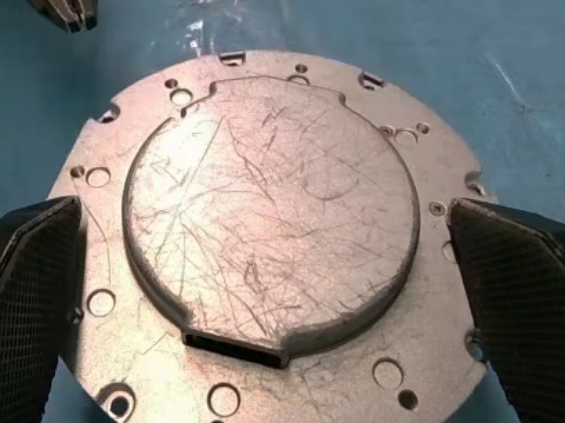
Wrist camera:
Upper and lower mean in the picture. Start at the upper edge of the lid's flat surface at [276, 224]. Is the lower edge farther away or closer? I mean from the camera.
Closer.
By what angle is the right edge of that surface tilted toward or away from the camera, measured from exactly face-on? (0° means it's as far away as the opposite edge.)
Away by 7°.
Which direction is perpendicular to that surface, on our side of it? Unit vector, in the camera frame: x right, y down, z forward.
x=0.11, y=-0.54, z=-0.84
